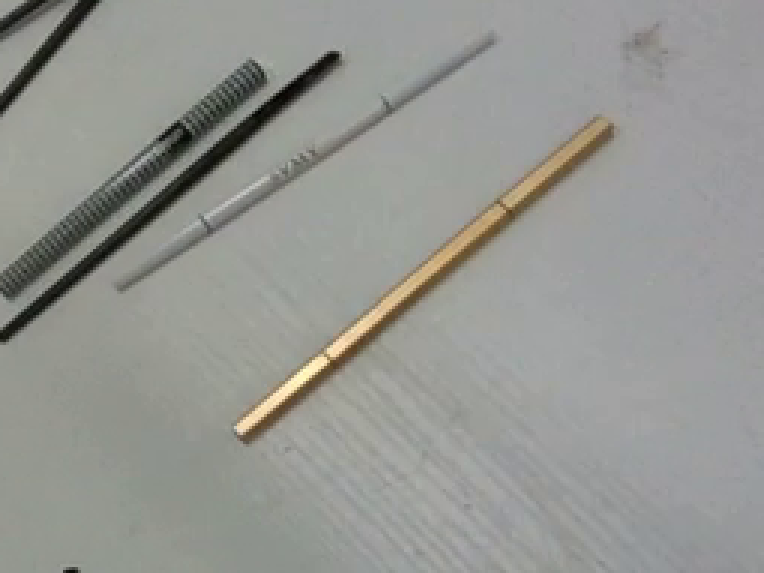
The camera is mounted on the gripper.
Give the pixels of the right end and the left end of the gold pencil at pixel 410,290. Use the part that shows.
609,121 and 238,436

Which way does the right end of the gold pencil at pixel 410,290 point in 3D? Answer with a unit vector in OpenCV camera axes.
[0.72, -0.67, 0.15]

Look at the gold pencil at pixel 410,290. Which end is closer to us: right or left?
Left.

